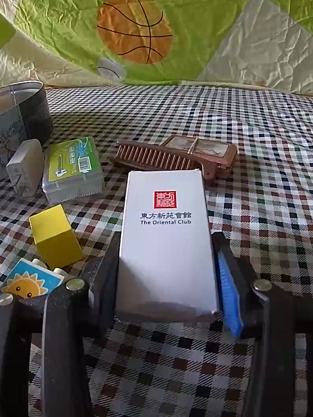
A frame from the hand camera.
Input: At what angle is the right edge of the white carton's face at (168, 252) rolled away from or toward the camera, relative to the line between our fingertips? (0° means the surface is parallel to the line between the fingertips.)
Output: 1° toward
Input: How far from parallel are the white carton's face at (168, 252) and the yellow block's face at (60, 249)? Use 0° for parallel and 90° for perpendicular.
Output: 76°
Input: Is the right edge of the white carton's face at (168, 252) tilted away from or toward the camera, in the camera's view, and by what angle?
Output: 0°
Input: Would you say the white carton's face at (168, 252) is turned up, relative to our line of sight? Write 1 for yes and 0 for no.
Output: 1
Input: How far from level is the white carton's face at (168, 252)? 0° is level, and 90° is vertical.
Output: 12°
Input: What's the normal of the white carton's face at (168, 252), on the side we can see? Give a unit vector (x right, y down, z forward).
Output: [-0.05, -0.58, -0.81]
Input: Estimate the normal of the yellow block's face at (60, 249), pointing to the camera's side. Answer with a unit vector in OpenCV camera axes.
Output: [0.52, 0.51, -0.69]
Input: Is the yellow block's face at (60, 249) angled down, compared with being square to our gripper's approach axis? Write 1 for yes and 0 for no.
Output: 1
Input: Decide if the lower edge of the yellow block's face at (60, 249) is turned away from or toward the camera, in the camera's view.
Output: Away
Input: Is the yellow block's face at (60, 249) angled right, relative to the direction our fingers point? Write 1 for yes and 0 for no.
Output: 1
